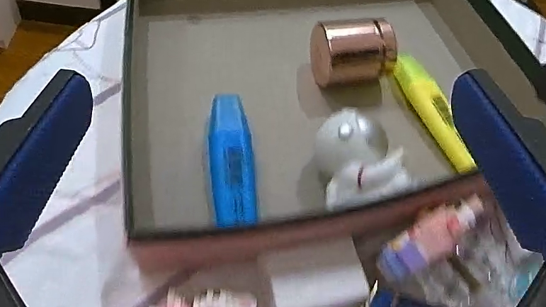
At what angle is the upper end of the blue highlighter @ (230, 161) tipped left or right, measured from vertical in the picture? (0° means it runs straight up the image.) Left by 6 deg.
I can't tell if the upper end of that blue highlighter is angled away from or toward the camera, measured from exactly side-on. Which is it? Away.
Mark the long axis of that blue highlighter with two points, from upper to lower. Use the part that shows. (223, 94) and (237, 228)
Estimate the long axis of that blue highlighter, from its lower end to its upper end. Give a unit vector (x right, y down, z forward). [-0.14, -0.90, 0.42]
